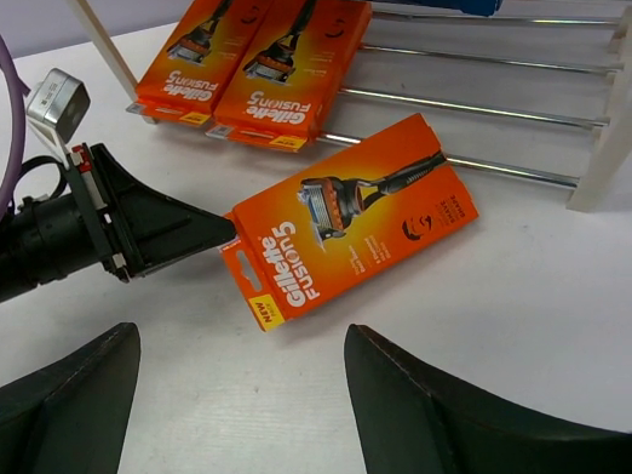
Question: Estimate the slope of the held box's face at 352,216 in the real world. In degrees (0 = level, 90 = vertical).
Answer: 26°

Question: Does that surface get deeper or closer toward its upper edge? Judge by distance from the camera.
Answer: Deeper

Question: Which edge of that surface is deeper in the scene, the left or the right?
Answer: The right edge

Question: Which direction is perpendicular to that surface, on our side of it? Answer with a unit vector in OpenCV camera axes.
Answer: [0.21, -0.20, -0.96]

